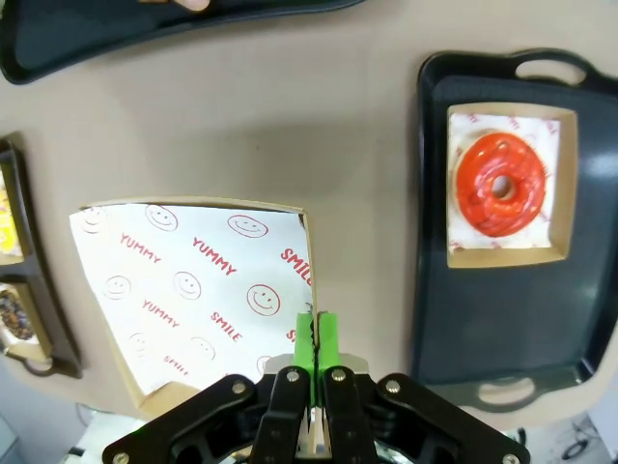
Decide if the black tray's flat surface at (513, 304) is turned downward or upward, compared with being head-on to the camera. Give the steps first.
Normal (right, down, forward): [-0.10, 0.32, -0.94]
Result: down

